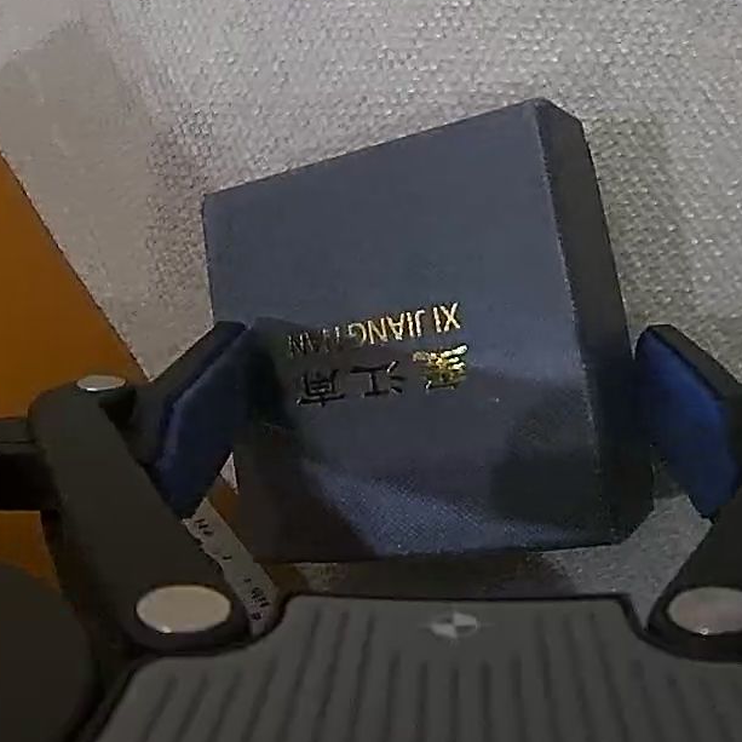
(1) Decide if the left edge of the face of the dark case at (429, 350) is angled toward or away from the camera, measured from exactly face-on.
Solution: Away from the camera.
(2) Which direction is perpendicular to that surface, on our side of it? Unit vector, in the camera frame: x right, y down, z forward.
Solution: x=-0.47, y=0.00, z=-0.88
